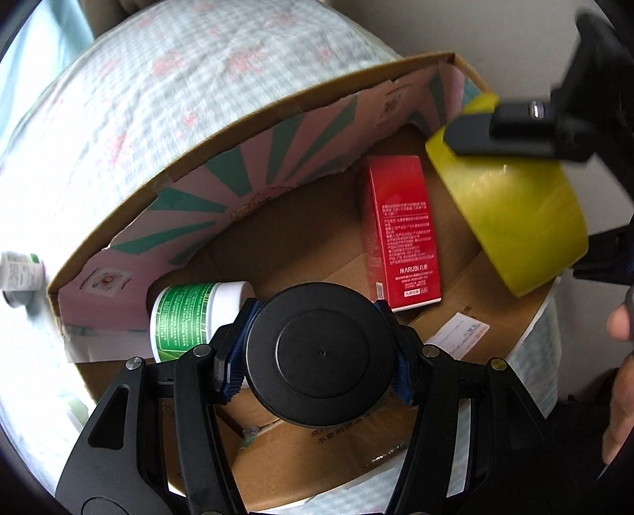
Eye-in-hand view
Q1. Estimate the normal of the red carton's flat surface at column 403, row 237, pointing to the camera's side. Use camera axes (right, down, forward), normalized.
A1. (0.04, 0.00, -1.00)

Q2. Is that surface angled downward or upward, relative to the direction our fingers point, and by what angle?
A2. up by 19 deg

